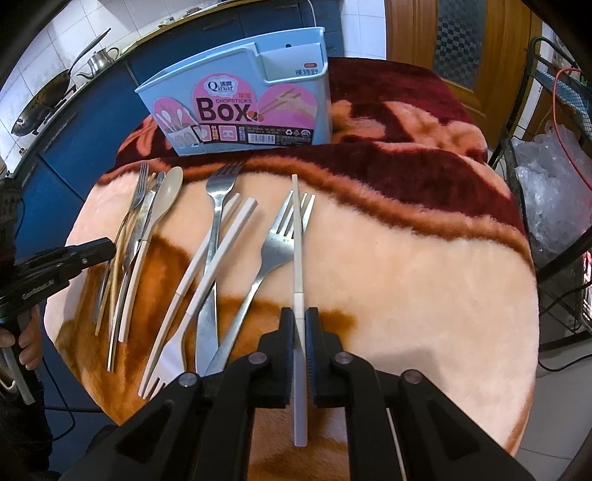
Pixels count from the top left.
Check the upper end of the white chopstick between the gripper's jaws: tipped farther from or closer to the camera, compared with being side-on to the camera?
farther
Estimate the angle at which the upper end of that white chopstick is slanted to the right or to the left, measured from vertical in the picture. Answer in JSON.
{"direction": "left", "degrees": 1}
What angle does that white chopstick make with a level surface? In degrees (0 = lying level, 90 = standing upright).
2°
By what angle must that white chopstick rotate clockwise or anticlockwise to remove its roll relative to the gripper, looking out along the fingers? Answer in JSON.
{"turn": "clockwise", "degrees": 1}
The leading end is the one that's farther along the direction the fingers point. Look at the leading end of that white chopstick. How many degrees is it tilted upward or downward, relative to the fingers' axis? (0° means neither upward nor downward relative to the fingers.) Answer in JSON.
{"direction": "up", "degrees": 48}
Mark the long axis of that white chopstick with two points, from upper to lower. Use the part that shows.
<296, 174> and <301, 446>
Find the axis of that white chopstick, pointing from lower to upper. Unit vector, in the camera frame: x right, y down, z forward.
(-0.01, -0.85, 0.53)
